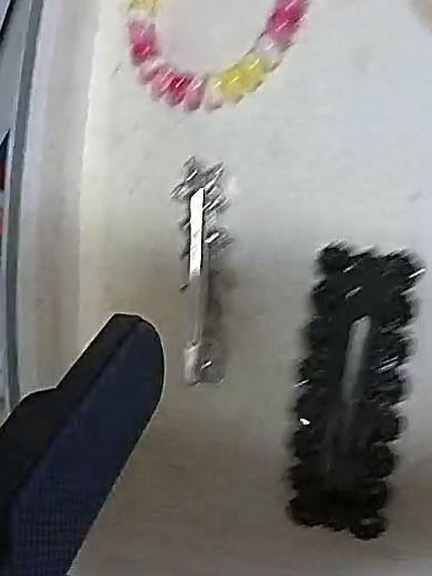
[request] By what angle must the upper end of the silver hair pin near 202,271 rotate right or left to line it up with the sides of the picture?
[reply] Turn it right by 1 degree.
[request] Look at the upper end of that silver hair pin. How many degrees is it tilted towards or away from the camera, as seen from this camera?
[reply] 0 degrees.
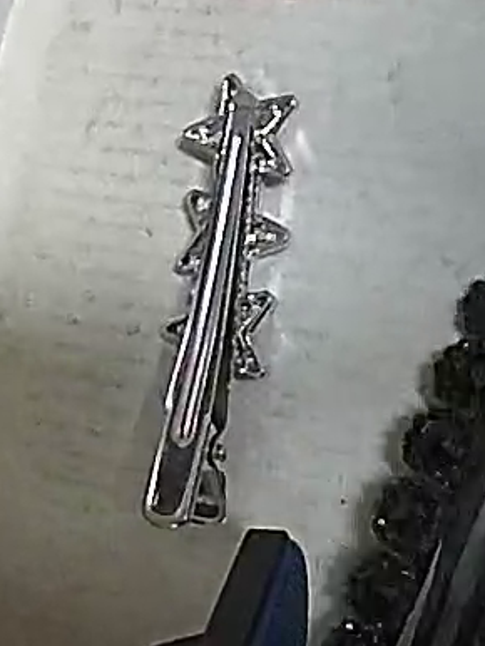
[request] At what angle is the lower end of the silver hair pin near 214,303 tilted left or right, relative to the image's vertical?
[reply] Left by 8 degrees.
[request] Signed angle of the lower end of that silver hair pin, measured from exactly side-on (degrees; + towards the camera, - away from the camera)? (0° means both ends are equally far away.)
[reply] 4
